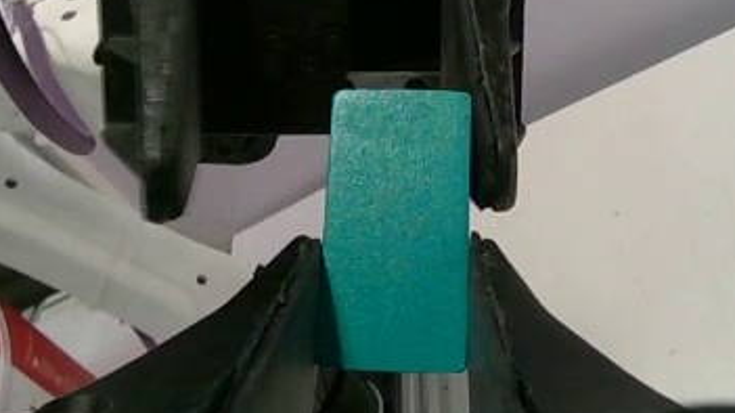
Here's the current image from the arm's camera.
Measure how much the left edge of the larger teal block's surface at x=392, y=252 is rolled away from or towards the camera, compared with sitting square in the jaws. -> 0 degrees
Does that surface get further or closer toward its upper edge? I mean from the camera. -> Further
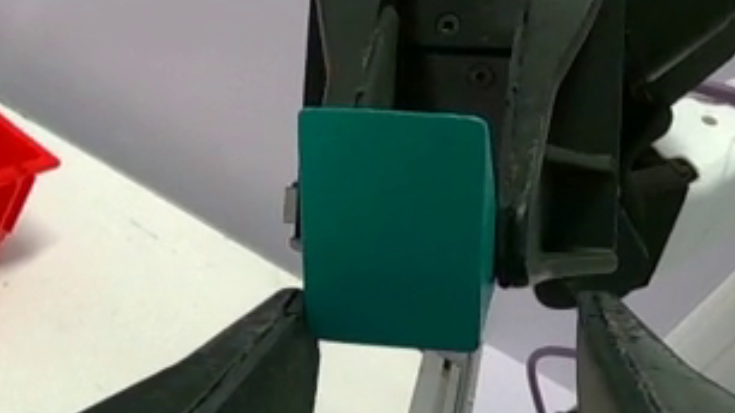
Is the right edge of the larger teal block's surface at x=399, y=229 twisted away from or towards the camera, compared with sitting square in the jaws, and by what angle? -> 3 degrees towards
